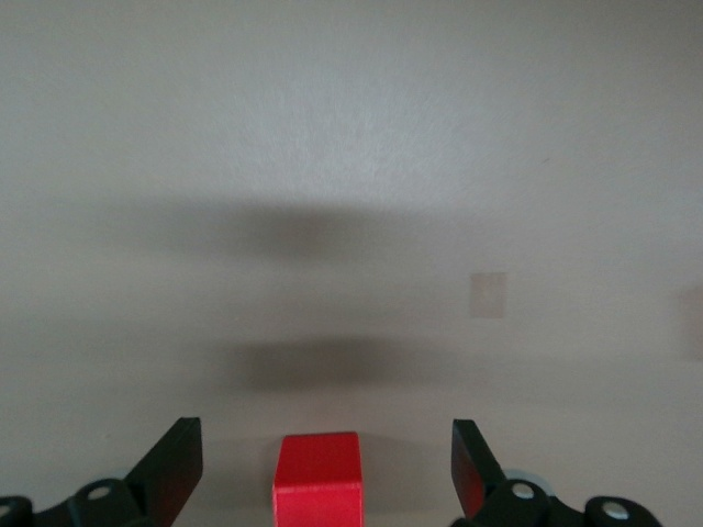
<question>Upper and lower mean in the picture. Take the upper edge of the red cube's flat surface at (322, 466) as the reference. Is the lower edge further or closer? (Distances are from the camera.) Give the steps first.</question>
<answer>Normal (right, down, forward): x=-0.02, y=-0.98, z=-0.20
Result: Closer.</answer>
